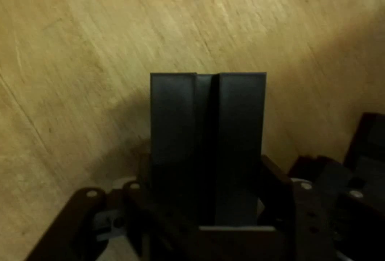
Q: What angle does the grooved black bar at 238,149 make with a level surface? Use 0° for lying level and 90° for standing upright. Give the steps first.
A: Ends: lower 232,227; upper 245,73
Axis, upper to lower (right, down, forward): [-0.05, 0.99, 0.15]
Up: [0.22, 0.10, -0.97]
Result: 4 degrees.
